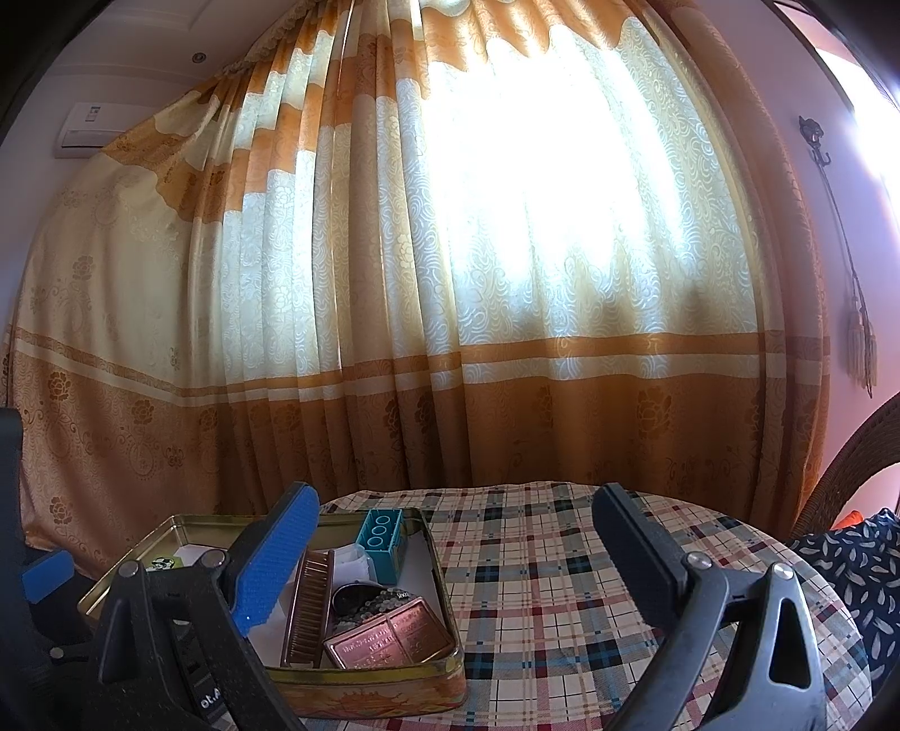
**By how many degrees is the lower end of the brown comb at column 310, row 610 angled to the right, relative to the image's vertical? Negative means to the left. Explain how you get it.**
Ends: lower column 305, row 671; upper column 318, row 548
Result: -6

